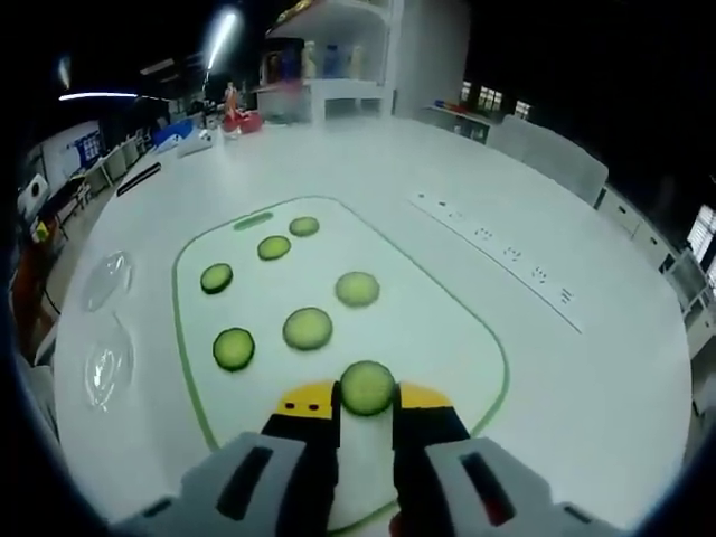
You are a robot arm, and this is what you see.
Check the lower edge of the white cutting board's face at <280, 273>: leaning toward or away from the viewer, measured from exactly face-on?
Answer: toward
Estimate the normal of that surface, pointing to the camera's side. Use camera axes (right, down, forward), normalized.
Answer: (0.04, -0.71, -0.71)
